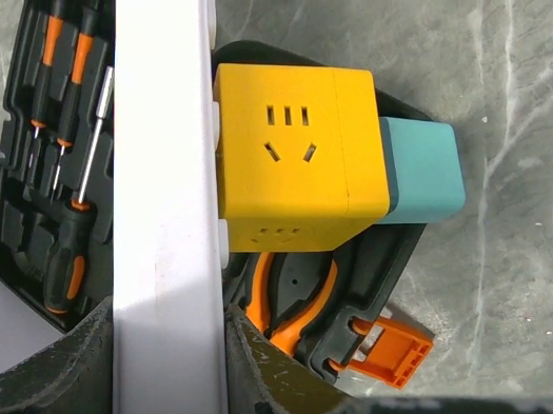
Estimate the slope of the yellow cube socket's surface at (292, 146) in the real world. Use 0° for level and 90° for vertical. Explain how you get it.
Normal (right, down, forward): (0.29, -0.31, -0.91)
Up: (-0.35, 0.15, -0.92)
Result: 46 degrees
